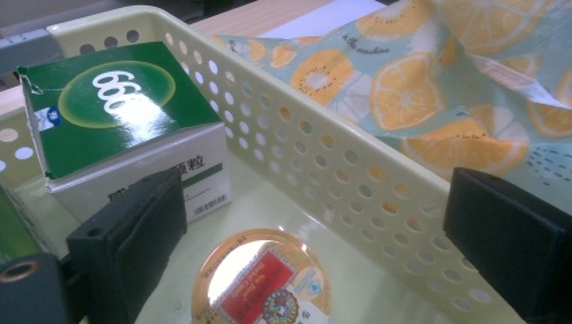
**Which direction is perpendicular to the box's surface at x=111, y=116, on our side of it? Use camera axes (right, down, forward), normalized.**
x=0.11, y=-0.63, z=-0.77

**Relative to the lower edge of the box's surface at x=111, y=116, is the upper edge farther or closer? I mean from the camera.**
farther

